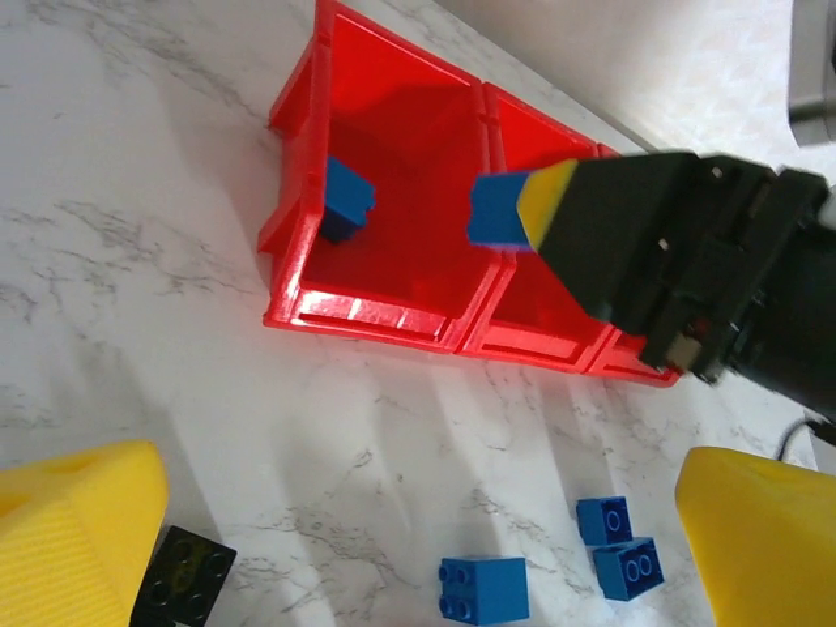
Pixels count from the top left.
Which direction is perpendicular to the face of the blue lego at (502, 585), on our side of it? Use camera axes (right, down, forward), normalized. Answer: (0.56, -0.33, -0.76)
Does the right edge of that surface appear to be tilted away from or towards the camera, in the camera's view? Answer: away from the camera
